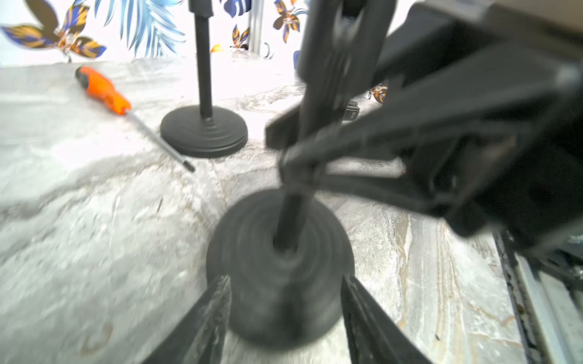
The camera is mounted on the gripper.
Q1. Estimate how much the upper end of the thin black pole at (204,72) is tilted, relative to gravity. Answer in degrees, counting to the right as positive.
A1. -1

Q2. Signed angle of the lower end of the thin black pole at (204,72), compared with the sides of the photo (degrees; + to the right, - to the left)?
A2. 3

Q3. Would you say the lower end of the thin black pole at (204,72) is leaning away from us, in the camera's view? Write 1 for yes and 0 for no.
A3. 1

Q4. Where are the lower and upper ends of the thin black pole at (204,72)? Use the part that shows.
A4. (207,120) and (201,15)

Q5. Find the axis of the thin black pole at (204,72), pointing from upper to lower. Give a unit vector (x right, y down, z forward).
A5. (-0.22, 0.69, 0.69)

